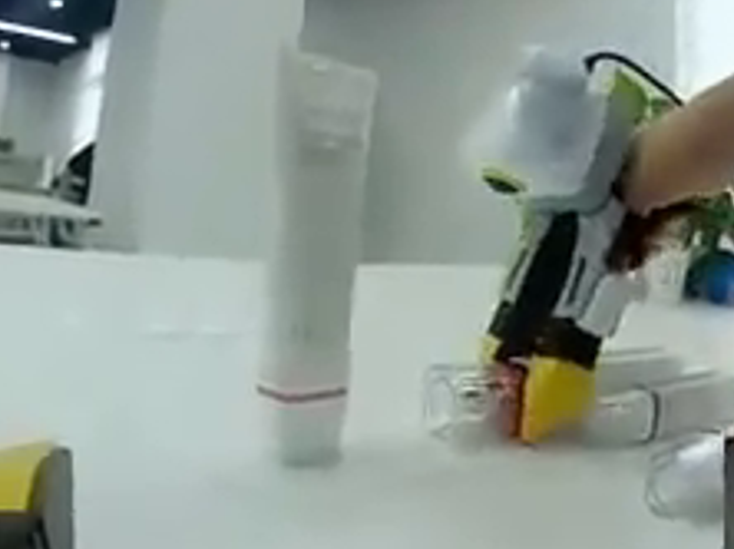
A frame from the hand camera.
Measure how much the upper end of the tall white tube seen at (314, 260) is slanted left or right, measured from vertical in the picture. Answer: 4 degrees right
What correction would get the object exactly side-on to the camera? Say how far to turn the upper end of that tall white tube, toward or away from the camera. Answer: Turn it 6 degrees away from the camera
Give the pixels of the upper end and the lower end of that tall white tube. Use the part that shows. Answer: (330, 54) and (302, 465)
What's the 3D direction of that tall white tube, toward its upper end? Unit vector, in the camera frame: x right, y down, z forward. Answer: (0.07, -0.99, -0.11)
